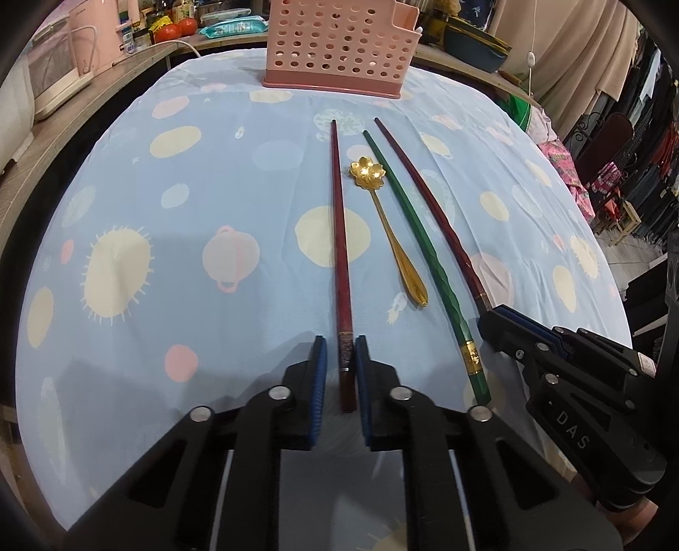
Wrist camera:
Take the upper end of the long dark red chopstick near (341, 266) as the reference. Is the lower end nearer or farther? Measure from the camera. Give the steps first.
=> Ends: lower (348, 412); upper (333, 120)
Axis, upper to lower (right, down, forward): [0.04, 0.89, -0.46]
Result: nearer
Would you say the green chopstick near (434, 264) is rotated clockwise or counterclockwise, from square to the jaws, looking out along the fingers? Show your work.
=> Ends: upper (363, 131); lower (485, 405)
Axis, lower to upper (right, down, forward): [-0.25, -0.87, 0.42]
Fingers: [-0.01, -0.27, 0.96]
Result: counterclockwise
